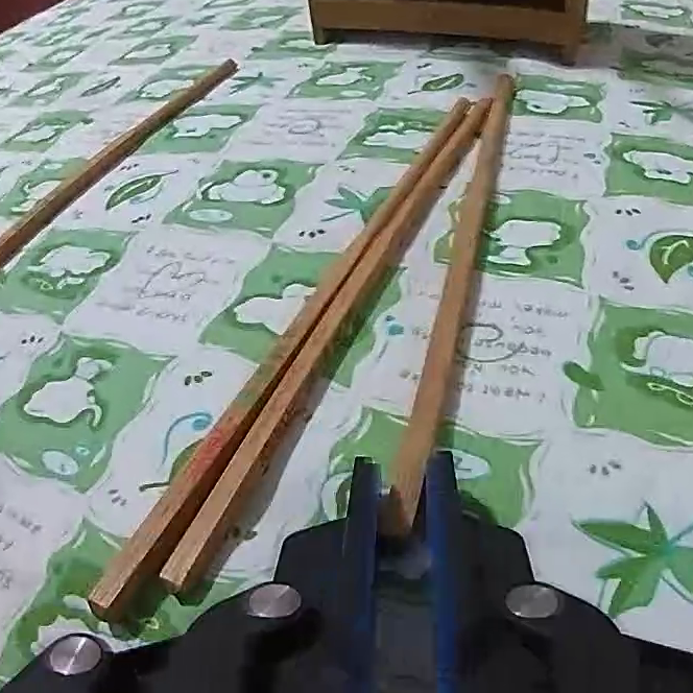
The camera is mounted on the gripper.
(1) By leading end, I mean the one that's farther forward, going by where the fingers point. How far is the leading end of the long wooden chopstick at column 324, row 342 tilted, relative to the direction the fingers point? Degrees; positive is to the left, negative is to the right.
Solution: -24
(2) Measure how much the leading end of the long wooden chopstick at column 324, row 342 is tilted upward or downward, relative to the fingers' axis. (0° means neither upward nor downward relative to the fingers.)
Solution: upward by 30°
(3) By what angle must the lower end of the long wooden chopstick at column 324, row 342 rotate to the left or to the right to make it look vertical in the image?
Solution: turn it to the right by 33°
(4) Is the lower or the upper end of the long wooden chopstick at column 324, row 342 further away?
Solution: the upper end
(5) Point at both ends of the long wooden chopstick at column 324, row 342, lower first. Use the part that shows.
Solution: column 168, row 587 and column 487, row 99
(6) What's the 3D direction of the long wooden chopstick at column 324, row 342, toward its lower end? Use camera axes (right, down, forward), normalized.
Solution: x=-0.43, y=0.68, z=-0.59
